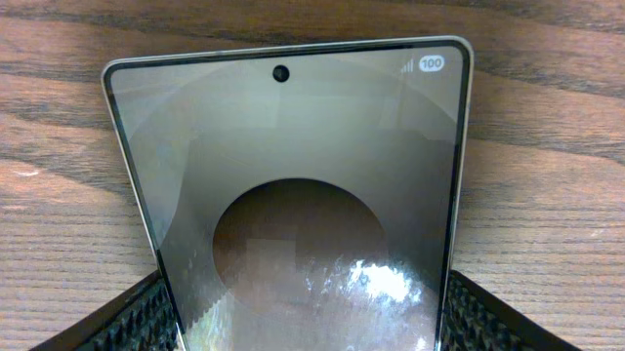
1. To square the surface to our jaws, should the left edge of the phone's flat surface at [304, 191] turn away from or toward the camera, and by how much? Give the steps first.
Normal (right, down, forward): (-0.01, 0.35, -0.94)
Line between the fingertips: (1.00, 0.01, -0.01)
Result: 0 degrees
